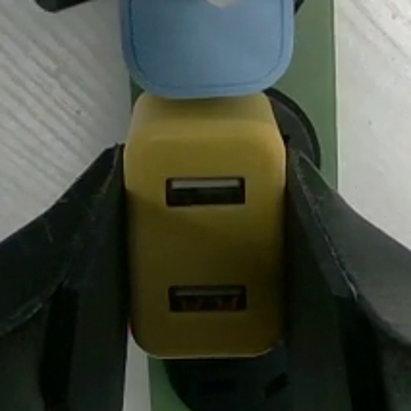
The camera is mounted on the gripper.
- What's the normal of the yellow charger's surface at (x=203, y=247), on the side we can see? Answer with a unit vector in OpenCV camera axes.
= x=0.02, y=0.29, z=-0.96
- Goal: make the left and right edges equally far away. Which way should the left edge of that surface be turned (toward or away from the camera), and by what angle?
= turn it 1 deg away from the camera
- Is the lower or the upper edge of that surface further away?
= the lower edge
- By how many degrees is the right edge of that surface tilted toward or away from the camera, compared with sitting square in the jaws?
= 2 deg away from the camera
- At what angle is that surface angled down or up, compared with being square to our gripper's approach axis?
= 43 deg up
